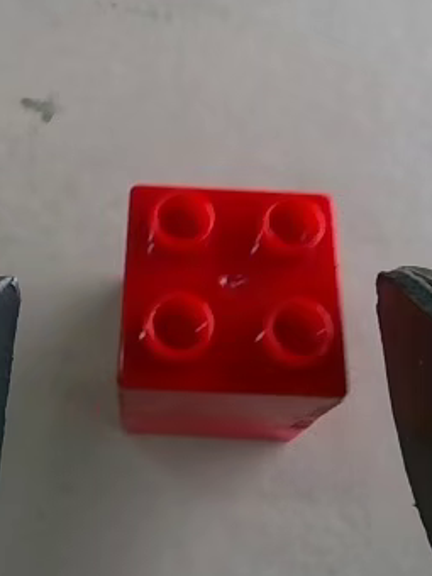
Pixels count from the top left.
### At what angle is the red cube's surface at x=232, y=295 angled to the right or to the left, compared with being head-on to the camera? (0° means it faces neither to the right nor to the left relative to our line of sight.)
9 degrees right

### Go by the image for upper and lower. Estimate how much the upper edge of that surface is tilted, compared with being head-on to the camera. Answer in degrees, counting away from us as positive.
21

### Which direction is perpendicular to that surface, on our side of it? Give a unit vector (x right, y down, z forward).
[0.12, -0.36, -0.93]

